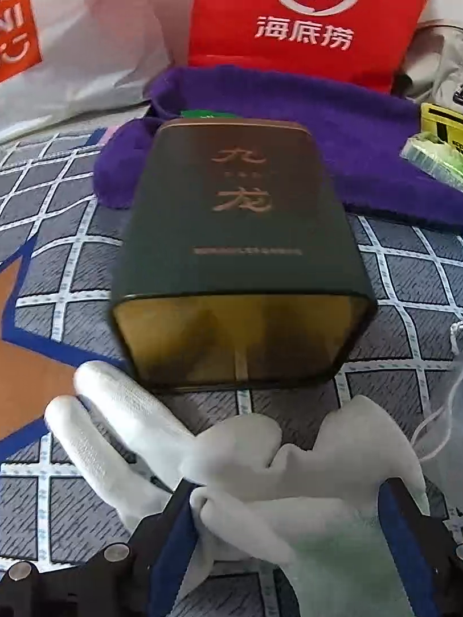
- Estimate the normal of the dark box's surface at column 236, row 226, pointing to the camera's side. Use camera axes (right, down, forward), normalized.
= [0.04, -0.59, -0.81]
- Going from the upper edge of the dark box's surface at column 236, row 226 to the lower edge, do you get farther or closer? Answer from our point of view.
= closer
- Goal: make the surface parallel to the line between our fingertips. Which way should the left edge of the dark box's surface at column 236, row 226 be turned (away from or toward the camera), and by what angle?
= turn it away from the camera by 10 degrees
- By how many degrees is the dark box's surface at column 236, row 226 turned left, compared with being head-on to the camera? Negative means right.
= -5
